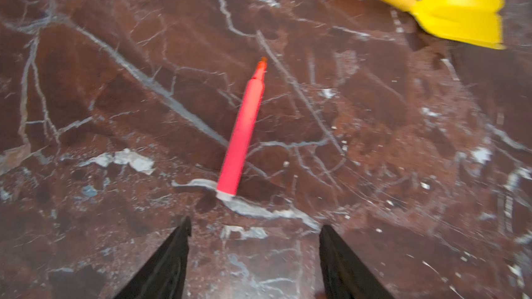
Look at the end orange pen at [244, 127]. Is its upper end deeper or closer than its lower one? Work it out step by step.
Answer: Ends: upper [263, 57]; lower [223, 200]
Axis, lower to upper (right, down, forward): (0.26, -0.95, 0.16)
Result: Deeper.
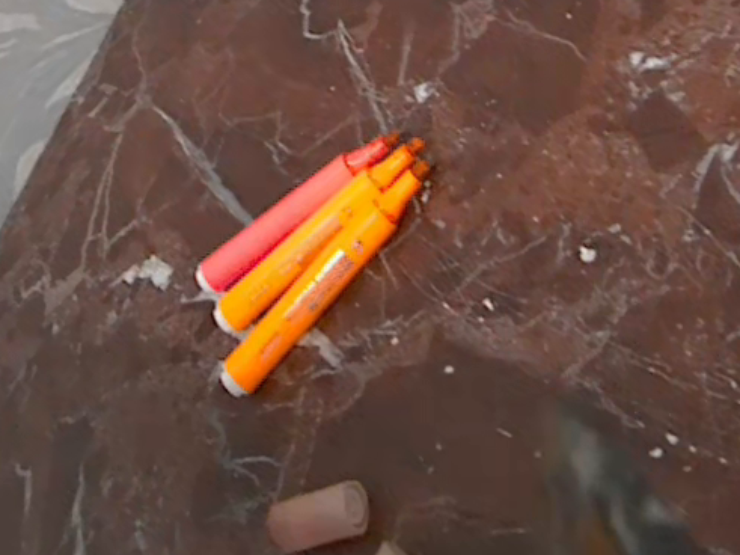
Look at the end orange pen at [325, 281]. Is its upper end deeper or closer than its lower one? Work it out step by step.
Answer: Ends: upper [419, 177]; lower [226, 389]
Axis, lower to upper (right, down, forward): (0.70, -0.68, -0.24)
Result: Closer.
